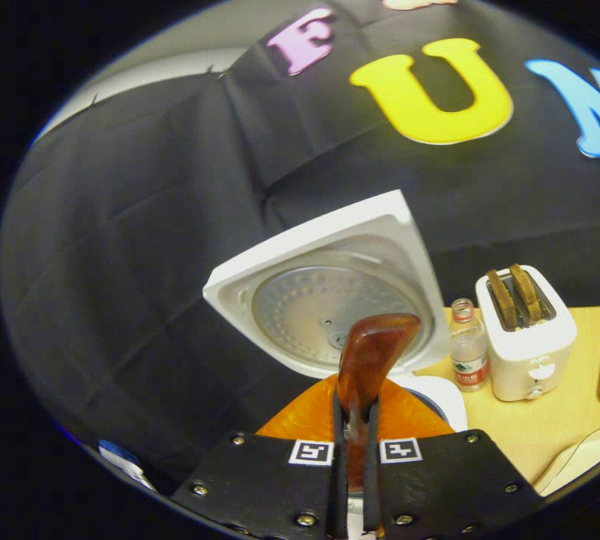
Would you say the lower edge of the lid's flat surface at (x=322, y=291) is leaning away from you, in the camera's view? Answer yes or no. Yes
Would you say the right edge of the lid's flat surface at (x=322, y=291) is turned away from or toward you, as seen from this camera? Toward
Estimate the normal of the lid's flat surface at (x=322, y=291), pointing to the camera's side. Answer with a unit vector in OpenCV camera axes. x=-0.23, y=0.61, z=-0.76
